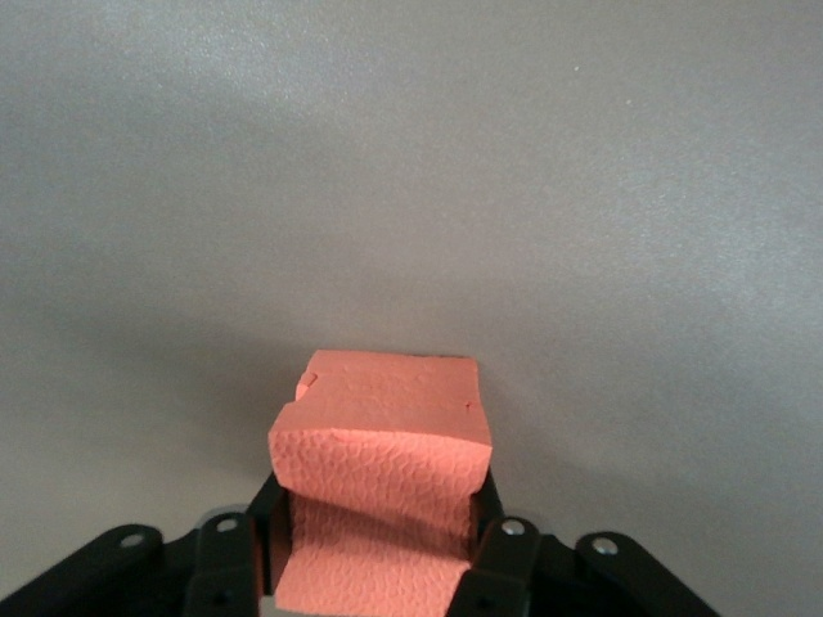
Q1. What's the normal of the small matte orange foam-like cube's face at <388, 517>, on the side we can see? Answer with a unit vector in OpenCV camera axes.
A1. [-0.03, 0.24, -0.97]

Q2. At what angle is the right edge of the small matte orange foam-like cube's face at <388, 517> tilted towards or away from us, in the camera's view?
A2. towards by 5°

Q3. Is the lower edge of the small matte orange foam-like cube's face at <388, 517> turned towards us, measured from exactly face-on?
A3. no

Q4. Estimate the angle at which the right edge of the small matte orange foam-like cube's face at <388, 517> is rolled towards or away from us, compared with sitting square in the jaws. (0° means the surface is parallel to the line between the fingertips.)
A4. towards by 1°

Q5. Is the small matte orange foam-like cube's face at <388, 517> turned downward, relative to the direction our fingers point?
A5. yes

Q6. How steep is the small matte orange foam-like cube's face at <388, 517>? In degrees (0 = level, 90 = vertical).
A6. 2°

